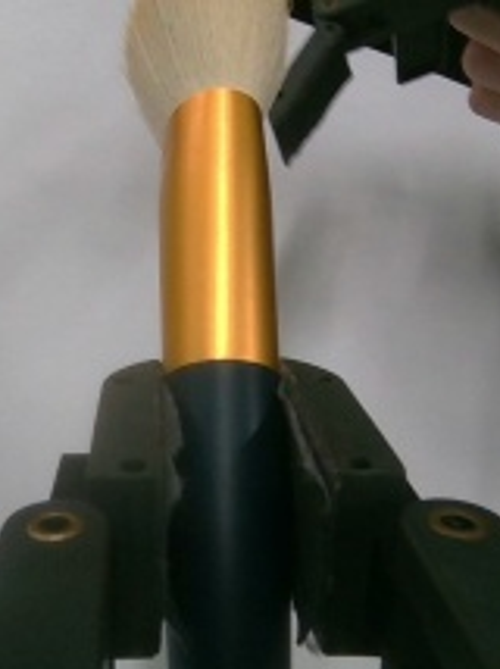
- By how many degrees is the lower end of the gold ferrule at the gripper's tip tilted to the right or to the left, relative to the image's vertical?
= 0 degrees
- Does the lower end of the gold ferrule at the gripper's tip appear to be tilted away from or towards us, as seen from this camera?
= towards
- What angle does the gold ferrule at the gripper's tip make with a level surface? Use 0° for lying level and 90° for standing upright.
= 26 degrees
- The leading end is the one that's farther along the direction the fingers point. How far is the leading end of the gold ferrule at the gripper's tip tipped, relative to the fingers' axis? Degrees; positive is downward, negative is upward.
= -56
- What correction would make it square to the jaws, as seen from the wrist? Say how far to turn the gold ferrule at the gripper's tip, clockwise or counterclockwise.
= turn it CCW by 2 degrees
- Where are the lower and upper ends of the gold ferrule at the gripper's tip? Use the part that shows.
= (x=214, y=370) and (x=213, y=89)
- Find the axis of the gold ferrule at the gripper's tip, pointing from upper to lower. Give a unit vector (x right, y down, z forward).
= x=0.02, y=0.94, z=-0.34
